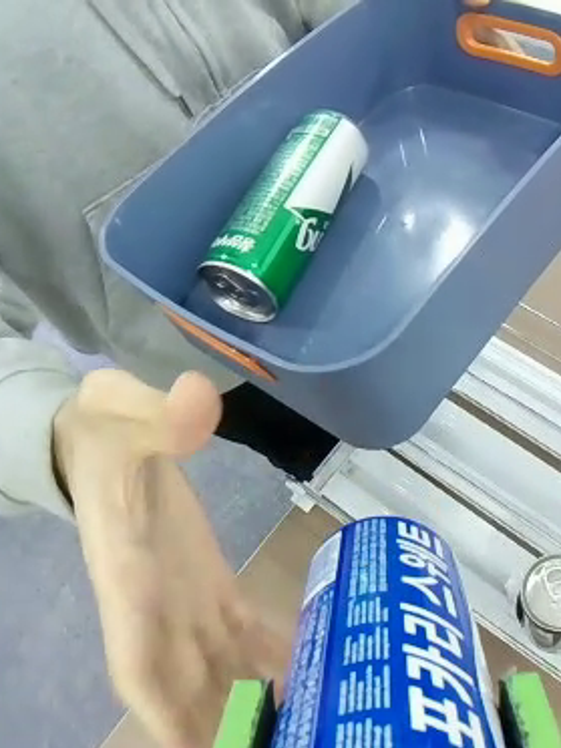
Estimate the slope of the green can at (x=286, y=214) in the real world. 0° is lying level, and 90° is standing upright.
1°
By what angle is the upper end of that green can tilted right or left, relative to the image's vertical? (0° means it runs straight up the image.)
33° right
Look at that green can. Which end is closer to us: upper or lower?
lower
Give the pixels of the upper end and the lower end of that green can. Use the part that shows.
(x=349, y=119) and (x=226, y=310)
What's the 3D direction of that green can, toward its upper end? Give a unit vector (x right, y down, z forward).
x=0.46, y=-0.84, z=0.28
